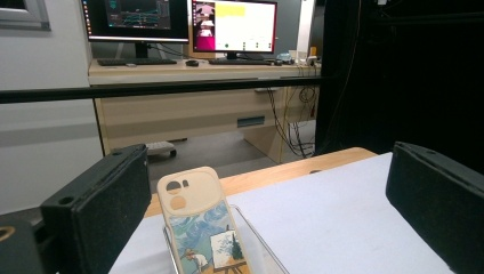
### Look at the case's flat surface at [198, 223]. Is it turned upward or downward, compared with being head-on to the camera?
Upward

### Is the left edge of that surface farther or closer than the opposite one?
Closer

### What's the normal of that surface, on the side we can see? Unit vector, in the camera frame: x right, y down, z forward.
(0.30, -0.50, -0.81)

